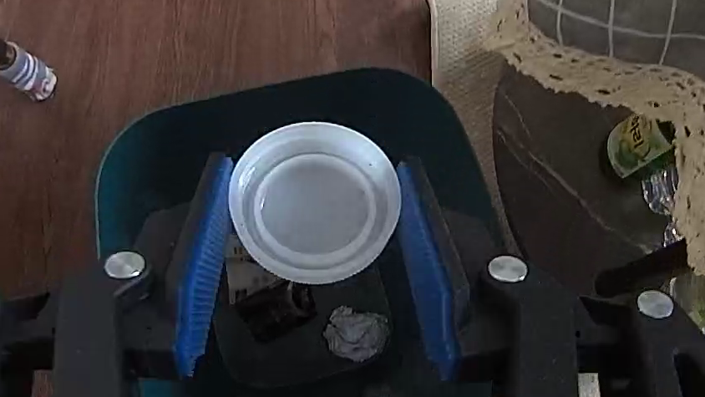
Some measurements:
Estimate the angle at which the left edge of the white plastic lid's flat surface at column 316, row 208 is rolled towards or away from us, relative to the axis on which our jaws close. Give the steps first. Normal (right, down, forward): (0.05, -0.25, -0.97)
Line between the fingertips: (1.00, -0.01, 0.09)
Result: 2 deg away
